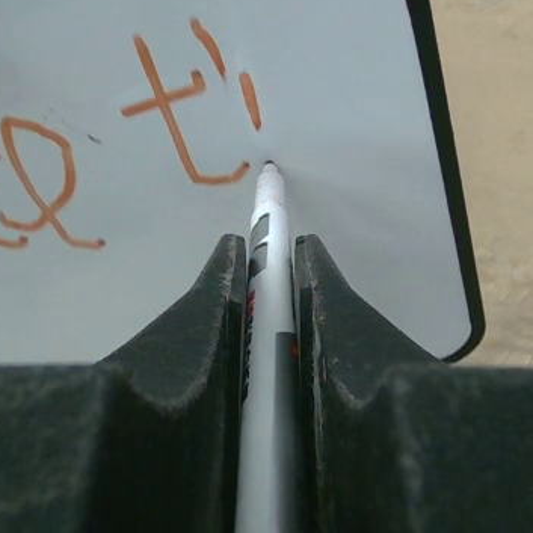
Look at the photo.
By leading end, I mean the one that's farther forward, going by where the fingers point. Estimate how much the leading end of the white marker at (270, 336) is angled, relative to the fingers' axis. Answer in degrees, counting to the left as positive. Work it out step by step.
Ends: upper (272, 162); lower (269, 532)
Axis, lower to upper (right, down, forward): x=0.01, y=-0.48, z=0.88
Fingers: x=0.01, y=-0.81, z=0.59
Result: 0
